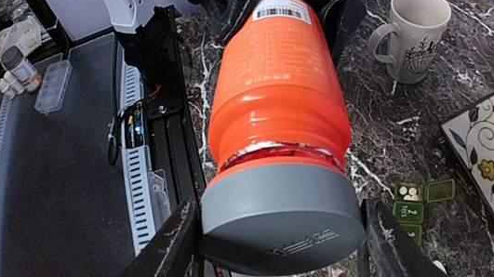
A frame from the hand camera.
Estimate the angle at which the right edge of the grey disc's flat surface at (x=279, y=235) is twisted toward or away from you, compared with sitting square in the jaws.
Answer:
5 degrees away
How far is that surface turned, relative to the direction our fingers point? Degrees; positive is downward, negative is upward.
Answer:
1
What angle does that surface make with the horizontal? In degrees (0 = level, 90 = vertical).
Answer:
70 degrees
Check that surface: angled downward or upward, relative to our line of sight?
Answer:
down
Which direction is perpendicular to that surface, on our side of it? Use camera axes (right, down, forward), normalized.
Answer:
[0.01, 0.66, -0.75]
